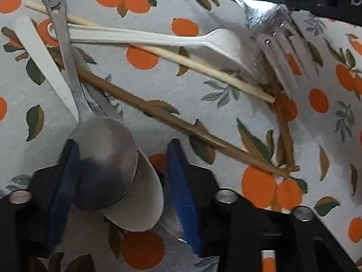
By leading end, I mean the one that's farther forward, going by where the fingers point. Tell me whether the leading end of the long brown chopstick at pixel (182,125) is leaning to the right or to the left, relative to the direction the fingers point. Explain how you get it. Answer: Ends: left (75,70); right (288,178)
Axis, right to left (right, down, forward): (-0.89, -0.46, -0.06)
Fingers: (-0.21, -0.46, 0.86)
Result: to the left
